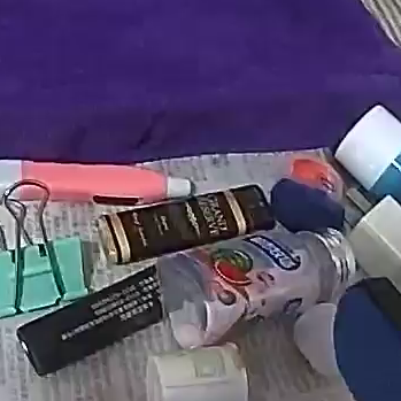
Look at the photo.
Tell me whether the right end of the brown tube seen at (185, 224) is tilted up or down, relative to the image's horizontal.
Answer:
Up
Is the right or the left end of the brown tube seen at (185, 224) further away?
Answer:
Right
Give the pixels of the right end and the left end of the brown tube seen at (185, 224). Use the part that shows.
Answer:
(270, 203) and (100, 243)
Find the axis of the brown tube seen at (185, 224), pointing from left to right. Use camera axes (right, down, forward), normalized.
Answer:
[0.88, -0.19, 0.44]
